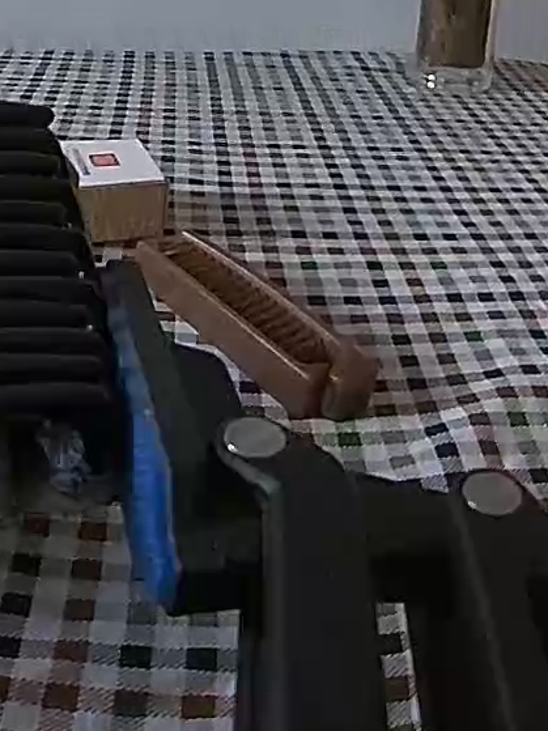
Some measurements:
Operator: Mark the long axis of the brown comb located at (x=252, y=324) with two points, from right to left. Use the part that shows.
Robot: (x=362, y=410) and (x=142, y=236)
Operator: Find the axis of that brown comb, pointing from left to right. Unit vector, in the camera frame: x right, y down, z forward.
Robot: [0.65, 0.54, -0.54]
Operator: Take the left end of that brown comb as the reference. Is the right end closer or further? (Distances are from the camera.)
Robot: closer
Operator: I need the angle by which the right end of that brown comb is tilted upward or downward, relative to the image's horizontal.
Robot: down by 38 degrees
